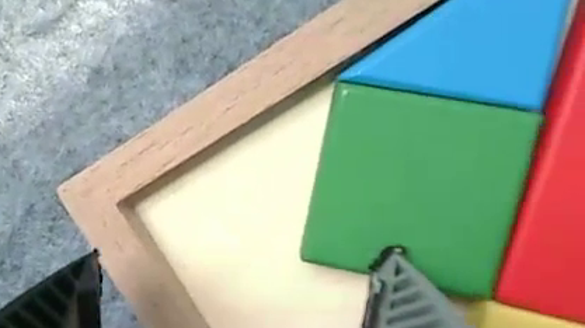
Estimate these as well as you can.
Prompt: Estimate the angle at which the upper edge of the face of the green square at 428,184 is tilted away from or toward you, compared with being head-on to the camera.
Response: Toward me by 11°.

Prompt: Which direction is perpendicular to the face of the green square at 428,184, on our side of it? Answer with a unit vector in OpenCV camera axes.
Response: [0.02, 0.15, -0.99]

